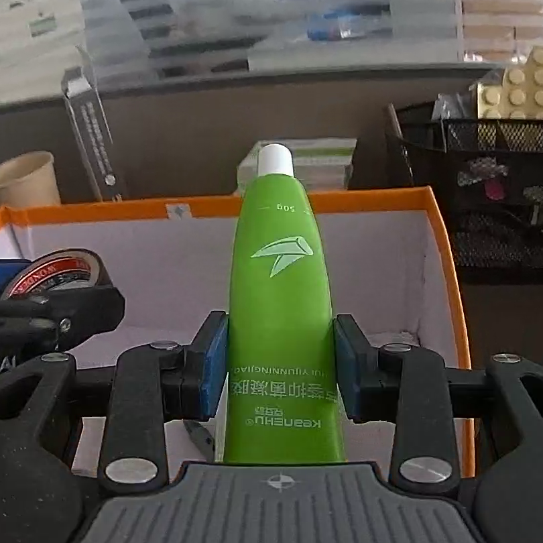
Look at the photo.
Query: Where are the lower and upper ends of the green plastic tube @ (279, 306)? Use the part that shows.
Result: (287, 466) and (271, 144)
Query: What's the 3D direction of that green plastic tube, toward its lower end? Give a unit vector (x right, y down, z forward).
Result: (0.03, 0.75, -0.66)
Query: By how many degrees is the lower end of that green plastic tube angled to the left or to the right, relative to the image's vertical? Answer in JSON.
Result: {"direction": "right", "degrees": 3}
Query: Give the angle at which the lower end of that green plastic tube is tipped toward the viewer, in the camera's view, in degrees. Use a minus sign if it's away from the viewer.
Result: 42
